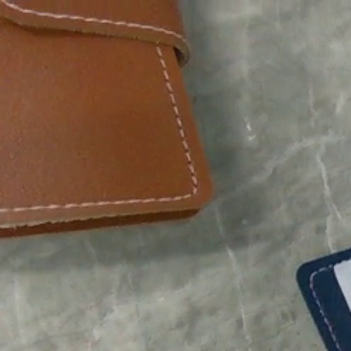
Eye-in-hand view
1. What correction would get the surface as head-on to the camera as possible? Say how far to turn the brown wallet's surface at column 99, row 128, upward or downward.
Turn it down by 15°
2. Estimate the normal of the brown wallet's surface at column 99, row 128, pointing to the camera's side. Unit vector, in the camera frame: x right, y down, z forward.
x=0.04, y=-0.20, z=-0.98
